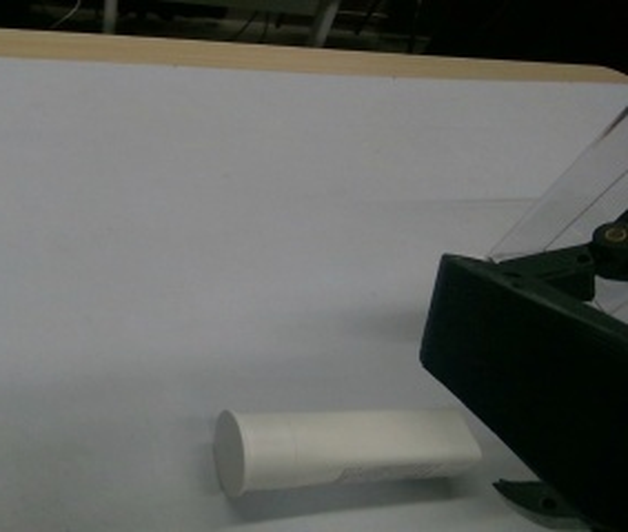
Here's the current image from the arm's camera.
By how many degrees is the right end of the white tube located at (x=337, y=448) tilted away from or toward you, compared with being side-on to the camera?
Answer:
away by 36°
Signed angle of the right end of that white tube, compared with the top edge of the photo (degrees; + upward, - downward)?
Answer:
3
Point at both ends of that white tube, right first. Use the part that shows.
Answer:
(x=477, y=441) and (x=215, y=455)
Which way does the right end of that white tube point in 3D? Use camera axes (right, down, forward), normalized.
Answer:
x=0.84, y=0.05, z=0.53
